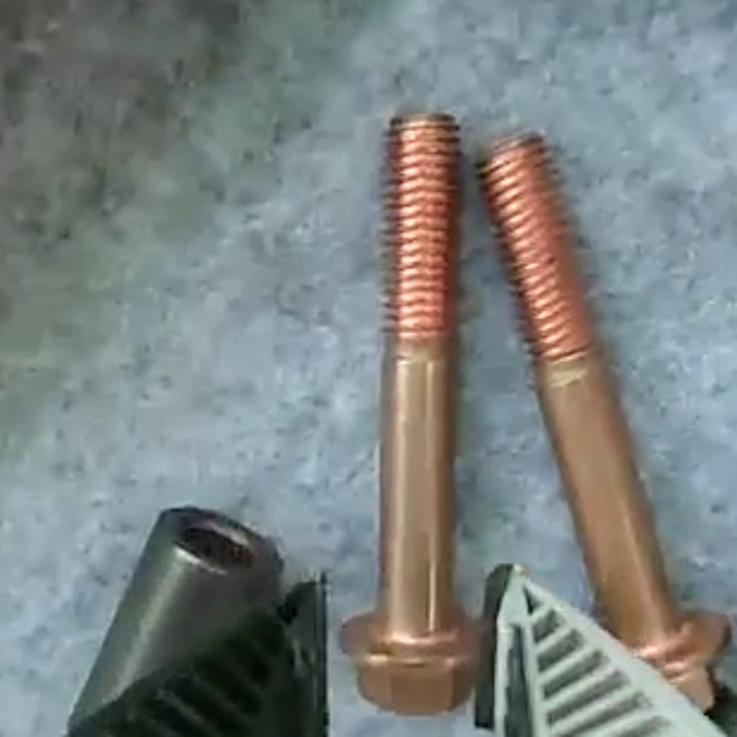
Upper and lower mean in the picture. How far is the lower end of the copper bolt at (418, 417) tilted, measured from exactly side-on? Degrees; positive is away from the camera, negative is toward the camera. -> 6
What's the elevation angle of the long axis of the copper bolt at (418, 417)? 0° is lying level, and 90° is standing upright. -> 4 degrees
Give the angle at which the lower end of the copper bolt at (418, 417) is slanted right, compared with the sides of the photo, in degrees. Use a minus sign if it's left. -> -1
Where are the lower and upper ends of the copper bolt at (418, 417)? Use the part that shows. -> (413, 714) and (422, 115)
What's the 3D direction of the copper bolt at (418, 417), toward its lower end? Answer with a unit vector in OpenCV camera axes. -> x=-0.01, y=1.00, z=0.05
